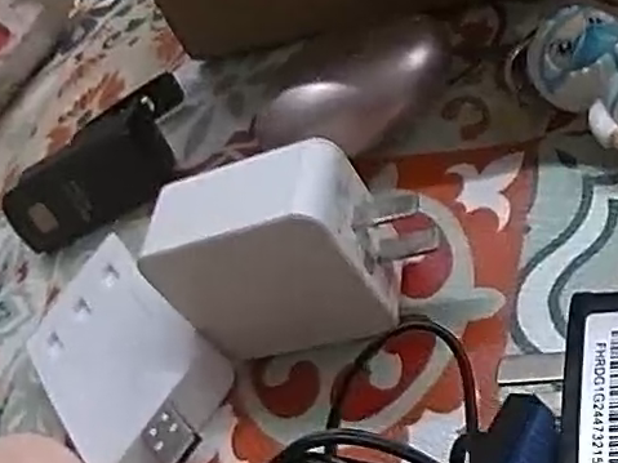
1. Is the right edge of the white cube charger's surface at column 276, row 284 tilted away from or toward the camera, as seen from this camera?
Toward
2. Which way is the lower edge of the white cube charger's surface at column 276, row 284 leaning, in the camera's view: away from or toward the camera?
Away
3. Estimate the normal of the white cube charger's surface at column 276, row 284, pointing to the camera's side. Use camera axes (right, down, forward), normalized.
x=-0.18, y=0.73, z=-0.66
